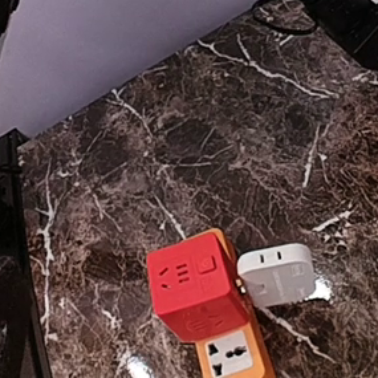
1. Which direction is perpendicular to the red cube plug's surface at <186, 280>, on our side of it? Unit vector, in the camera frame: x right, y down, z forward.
x=-0.33, y=-0.62, z=-0.72
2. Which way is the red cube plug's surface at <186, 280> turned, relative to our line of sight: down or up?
up
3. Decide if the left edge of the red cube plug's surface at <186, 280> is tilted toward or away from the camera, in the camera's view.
away
